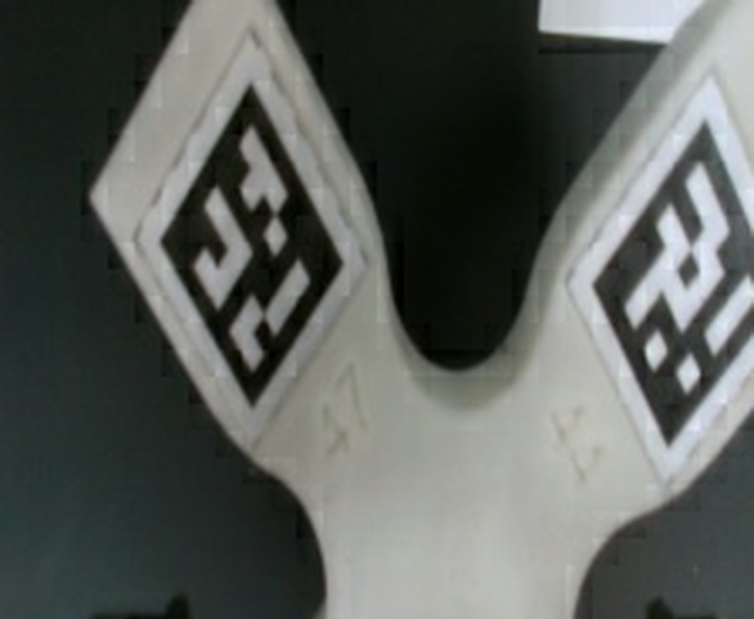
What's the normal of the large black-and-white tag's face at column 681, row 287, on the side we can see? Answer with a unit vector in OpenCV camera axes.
x=-0.03, y=0.16, z=-0.99
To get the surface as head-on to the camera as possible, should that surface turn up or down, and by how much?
Turn it 10° up.
